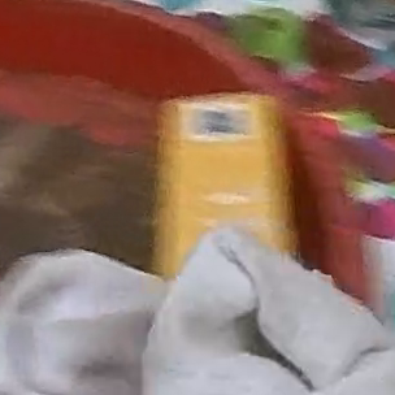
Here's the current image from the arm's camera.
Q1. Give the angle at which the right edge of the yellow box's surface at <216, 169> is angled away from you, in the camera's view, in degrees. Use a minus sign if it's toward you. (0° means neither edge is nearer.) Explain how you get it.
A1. Normal (right, down, forward): x=-0.08, y=-0.72, z=-0.69
Result: -6

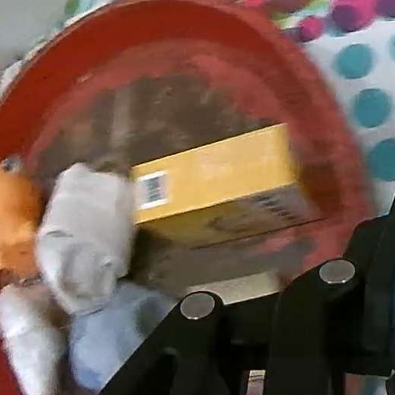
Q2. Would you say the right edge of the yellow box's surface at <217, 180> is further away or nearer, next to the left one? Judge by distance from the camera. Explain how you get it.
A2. Normal (right, down, forward): x=-0.52, y=-0.26, z=-0.81
Result: nearer

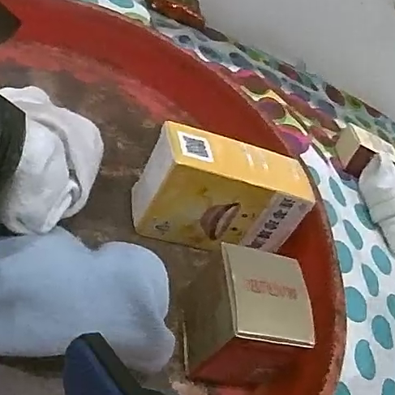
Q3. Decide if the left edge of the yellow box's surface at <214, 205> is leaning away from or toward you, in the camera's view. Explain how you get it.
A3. Normal (right, down, forward): x=0.16, y=0.72, z=-0.68
Result: toward

